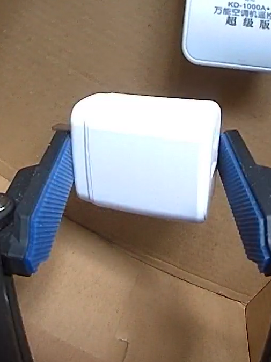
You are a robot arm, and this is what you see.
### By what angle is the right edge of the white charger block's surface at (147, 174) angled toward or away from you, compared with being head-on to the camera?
Toward by 13 degrees

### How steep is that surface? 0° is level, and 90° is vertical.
5 degrees

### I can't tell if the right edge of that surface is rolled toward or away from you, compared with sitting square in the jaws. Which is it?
Toward

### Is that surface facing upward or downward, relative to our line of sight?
Down

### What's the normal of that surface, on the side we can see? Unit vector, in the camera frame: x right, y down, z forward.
(-0.25, 0.37, -0.89)

